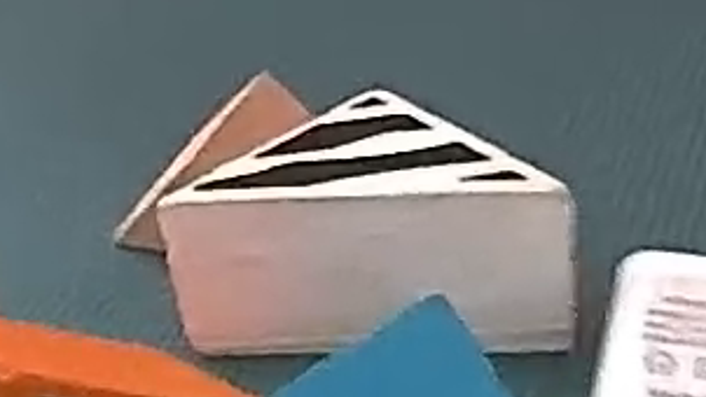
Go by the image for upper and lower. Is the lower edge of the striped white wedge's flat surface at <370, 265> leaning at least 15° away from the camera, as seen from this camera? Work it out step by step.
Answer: Normal (right, down, forward): [-0.08, 0.52, -0.85]
Result: Yes
